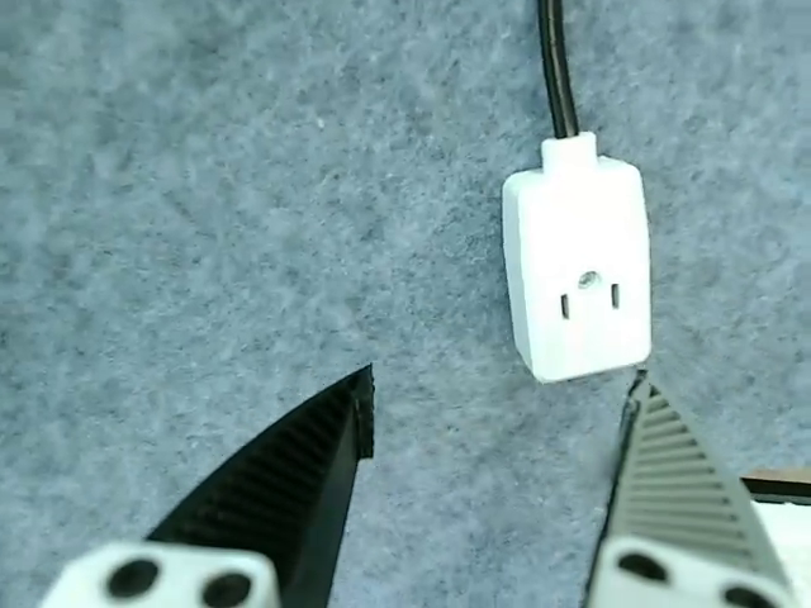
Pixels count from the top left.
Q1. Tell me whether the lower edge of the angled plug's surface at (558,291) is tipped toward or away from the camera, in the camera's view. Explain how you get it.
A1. Normal (right, down, forward): [0.04, 0.43, -0.90]
Result: away

